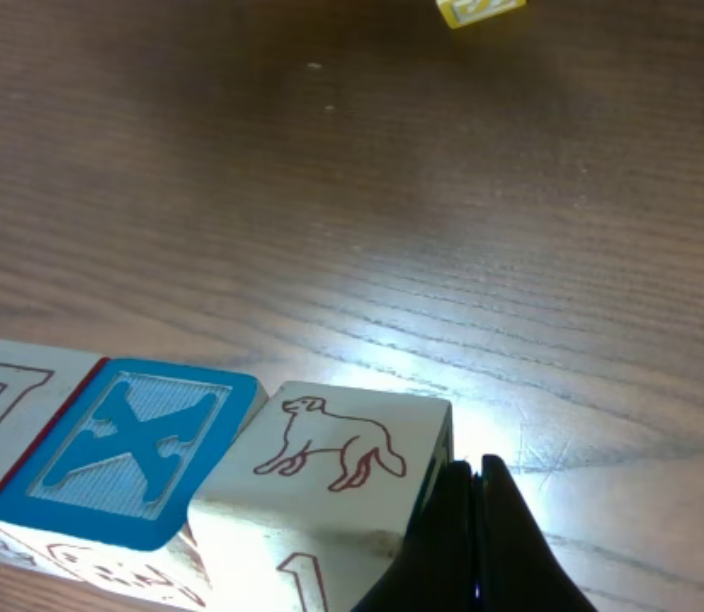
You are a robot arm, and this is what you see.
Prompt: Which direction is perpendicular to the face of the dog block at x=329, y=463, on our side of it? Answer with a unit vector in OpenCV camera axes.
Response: x=-0.08, y=-0.87, z=-0.49

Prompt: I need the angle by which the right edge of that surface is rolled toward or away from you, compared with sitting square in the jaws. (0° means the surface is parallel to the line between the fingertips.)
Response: 1 degree away

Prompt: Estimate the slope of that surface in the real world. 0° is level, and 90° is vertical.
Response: 72 degrees

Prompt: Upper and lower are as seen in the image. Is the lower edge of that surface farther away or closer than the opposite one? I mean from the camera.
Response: Closer

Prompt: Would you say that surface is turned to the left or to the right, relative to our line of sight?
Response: Left

